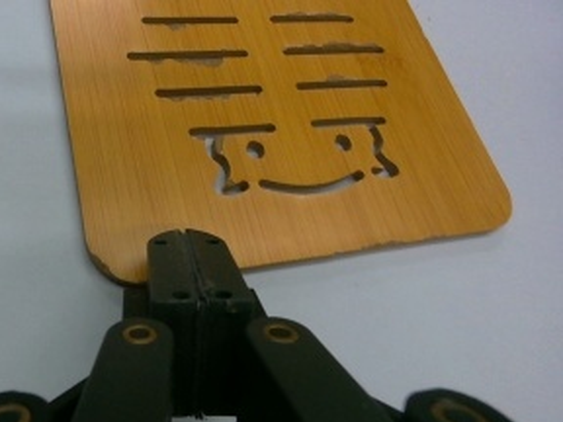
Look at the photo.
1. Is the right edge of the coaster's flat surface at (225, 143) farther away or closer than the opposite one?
Farther away.
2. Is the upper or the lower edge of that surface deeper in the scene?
Upper.
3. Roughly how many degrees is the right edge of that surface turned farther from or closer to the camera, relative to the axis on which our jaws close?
10° farther.
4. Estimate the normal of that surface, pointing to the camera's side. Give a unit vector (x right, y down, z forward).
x=0.44, y=-0.42, z=-0.79
